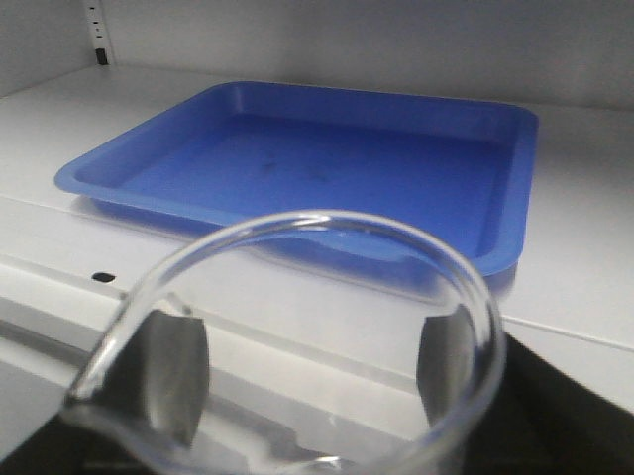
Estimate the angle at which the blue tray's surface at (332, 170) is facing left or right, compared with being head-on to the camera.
3° left.
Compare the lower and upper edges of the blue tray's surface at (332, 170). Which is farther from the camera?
Upper.
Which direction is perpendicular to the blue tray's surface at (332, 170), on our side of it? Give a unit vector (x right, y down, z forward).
(-0.04, -0.81, -0.58)
